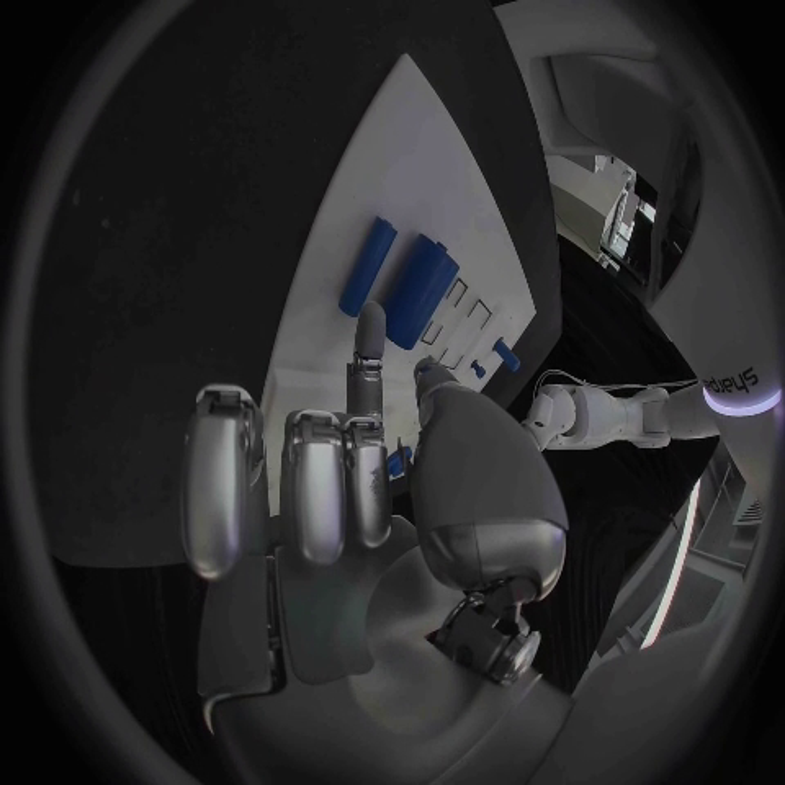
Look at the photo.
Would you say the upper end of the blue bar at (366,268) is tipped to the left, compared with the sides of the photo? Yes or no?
No

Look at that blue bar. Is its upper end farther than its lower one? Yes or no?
No

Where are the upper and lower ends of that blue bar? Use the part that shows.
(388,223) and (346,313)

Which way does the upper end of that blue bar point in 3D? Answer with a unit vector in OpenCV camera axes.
(0.53, -0.70, -0.47)

